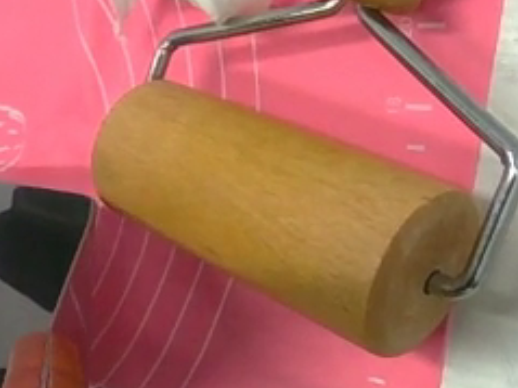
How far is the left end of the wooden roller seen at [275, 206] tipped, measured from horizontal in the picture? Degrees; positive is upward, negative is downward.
27

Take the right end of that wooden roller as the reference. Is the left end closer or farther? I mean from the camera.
farther

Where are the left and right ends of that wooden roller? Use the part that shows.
[106, 121] and [454, 296]

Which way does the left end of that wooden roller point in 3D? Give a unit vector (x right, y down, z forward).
[-0.73, -0.38, 0.56]

